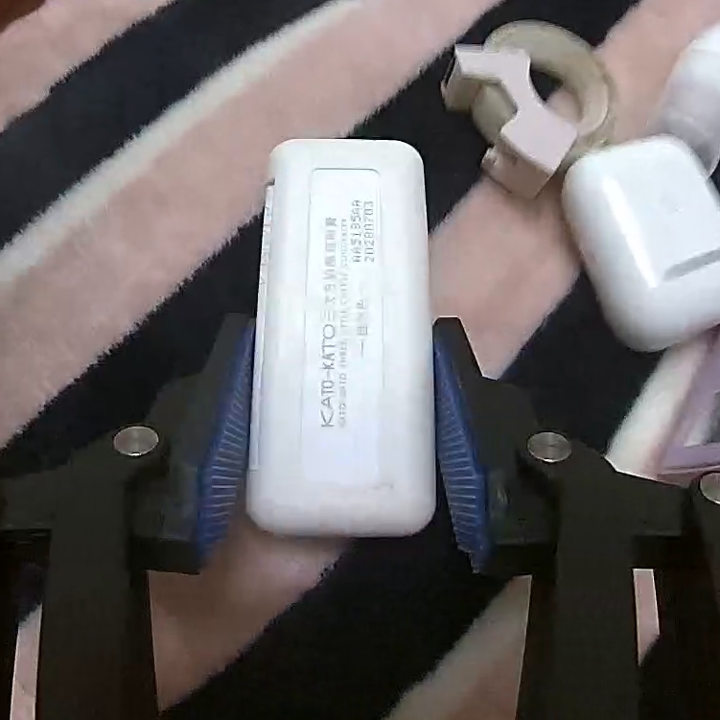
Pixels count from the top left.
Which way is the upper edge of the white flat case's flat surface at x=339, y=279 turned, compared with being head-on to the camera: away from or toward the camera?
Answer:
away
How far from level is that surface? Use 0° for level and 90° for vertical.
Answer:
7 degrees
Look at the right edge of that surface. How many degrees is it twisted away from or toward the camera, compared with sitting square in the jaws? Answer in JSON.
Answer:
{"direction": "toward", "degrees": 2}
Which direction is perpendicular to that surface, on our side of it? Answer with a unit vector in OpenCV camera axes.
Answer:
[0.01, -0.27, -0.96]
